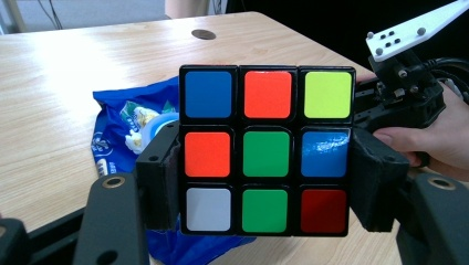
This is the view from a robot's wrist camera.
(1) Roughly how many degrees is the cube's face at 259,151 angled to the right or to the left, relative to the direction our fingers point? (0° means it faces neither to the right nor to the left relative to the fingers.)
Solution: To the left by 2 degrees
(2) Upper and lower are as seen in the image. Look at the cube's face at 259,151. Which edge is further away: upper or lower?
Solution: The lower edge
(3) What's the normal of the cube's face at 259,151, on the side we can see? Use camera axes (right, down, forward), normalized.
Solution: x=-0.03, y=0.07, z=-1.00
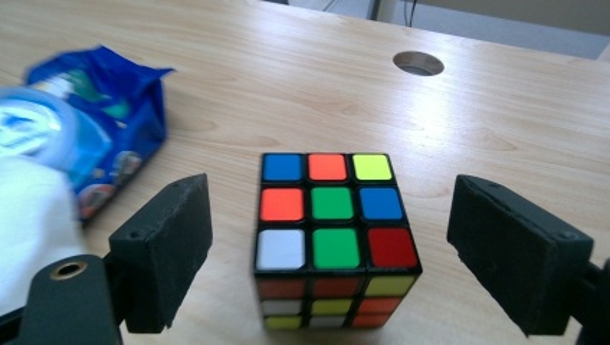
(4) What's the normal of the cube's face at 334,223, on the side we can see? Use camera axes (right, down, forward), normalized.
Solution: x=0.03, y=-0.64, z=-0.77
